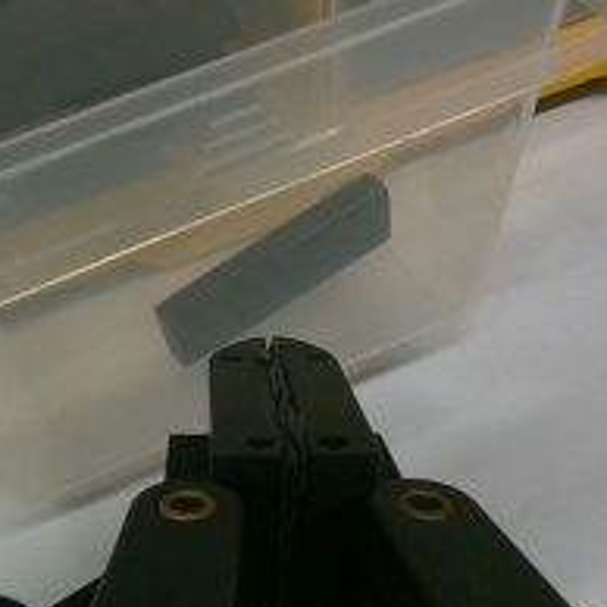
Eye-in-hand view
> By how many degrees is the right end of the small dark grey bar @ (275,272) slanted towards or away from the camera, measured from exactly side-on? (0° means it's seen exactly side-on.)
3 degrees away
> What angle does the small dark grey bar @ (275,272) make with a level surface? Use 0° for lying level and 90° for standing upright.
16 degrees
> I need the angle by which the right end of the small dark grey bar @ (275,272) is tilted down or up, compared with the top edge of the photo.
32 degrees up
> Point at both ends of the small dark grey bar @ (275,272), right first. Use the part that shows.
(391,199) and (166,341)
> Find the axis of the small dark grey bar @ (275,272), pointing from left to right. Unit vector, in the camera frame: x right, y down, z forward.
[0.85, -0.53, 0.07]
